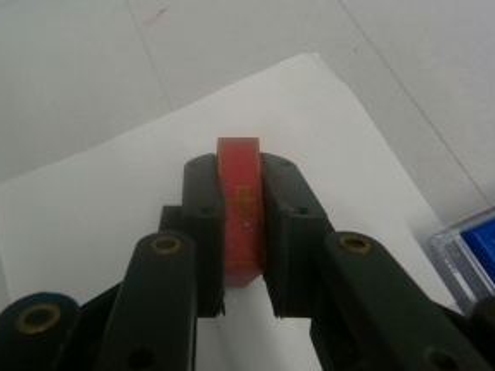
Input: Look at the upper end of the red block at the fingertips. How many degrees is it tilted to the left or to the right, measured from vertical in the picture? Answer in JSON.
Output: {"direction": "left", "degrees": 4}
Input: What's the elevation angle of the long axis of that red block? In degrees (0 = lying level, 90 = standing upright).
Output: 5 deg
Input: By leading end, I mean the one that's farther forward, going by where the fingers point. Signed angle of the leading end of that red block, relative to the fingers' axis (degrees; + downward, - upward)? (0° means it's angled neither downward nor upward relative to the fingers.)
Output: -44
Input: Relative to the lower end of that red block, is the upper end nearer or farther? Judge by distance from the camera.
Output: farther
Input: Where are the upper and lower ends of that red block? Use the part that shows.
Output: (236, 137) and (248, 285)
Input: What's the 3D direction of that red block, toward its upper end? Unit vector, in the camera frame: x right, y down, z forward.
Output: x=-0.07, y=-0.91, z=0.41
